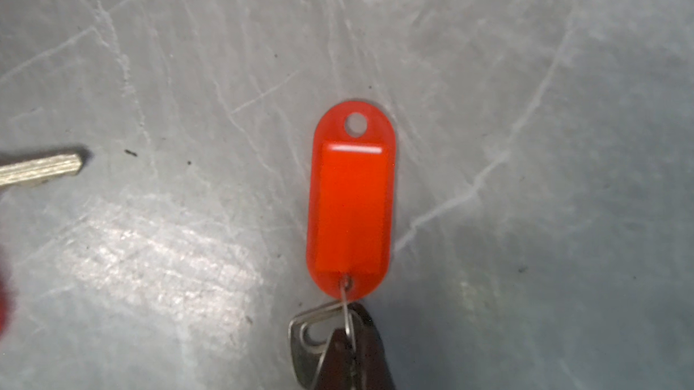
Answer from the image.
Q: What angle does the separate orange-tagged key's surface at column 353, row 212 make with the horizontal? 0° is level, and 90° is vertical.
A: 1 deg
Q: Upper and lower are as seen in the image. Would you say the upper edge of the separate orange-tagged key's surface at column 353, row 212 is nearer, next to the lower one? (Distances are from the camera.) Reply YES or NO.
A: YES
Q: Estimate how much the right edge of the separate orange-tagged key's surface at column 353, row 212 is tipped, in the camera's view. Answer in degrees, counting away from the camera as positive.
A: 1
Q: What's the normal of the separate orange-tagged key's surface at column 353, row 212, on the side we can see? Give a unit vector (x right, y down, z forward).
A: x=0.00, y=0.16, z=-0.99
